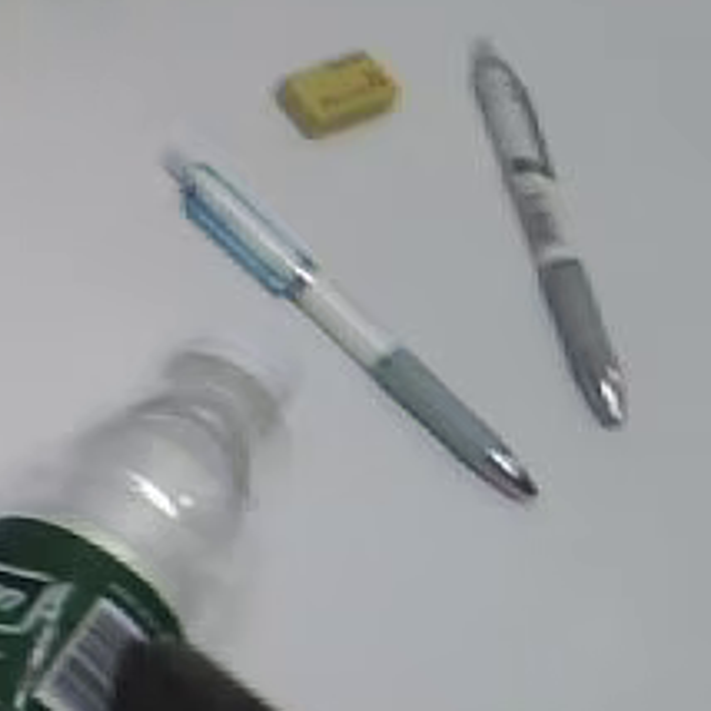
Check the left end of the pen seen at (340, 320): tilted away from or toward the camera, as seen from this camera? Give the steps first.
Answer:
Ends: left (164, 161); right (532, 494)
Axis, right to left (right, down, forward): [-0.70, -0.70, 0.15]
Result: away
